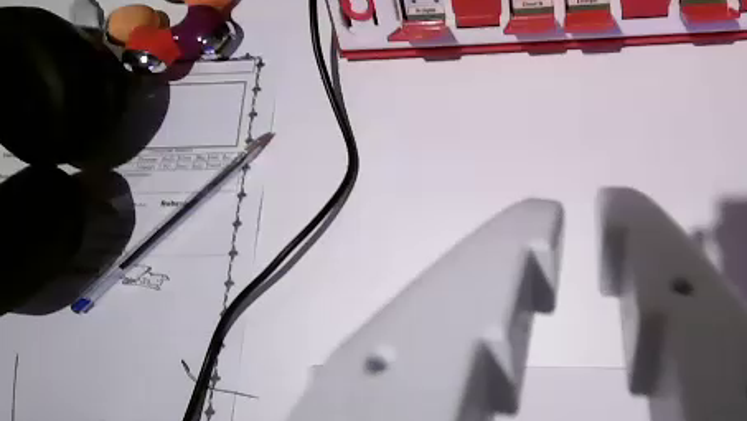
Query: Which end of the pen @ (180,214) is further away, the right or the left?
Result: the left end
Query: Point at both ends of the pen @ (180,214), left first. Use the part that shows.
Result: (75,310) and (272,133)
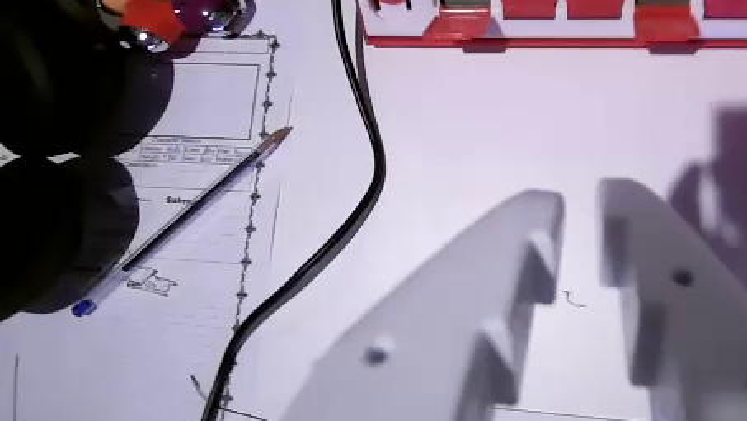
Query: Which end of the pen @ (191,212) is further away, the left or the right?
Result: the left end
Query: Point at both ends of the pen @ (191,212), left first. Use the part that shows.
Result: (74,314) and (290,127)
